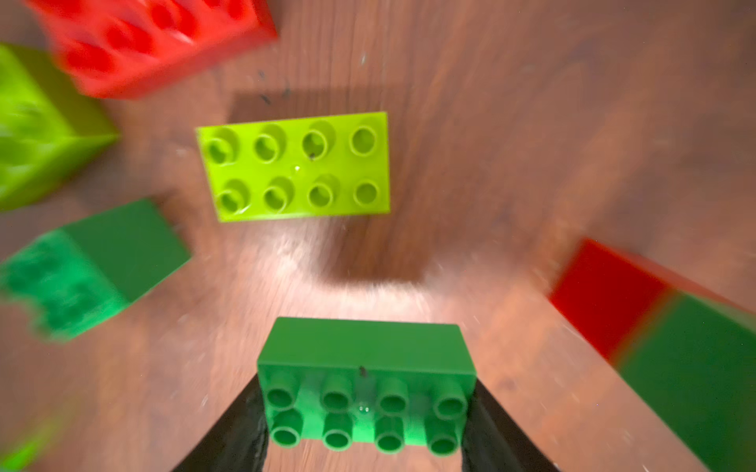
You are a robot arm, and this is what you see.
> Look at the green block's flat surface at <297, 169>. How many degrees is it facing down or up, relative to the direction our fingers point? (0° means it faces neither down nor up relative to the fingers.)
7° up
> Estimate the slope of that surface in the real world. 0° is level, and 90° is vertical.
2°
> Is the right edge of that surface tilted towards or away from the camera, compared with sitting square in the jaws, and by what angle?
0°
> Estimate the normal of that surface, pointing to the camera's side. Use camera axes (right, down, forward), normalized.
[0.03, 0.34, -0.94]
